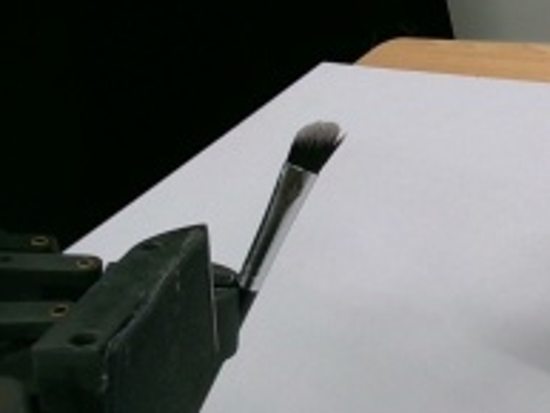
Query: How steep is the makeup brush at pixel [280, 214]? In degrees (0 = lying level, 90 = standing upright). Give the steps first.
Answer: Ends: upper [325, 119]; lower [234, 310]
Axis, lower to upper (right, down, forward): [0.39, -0.85, -0.36]
Up: [-0.39, -0.77, -0.51]
Result: 43 deg.
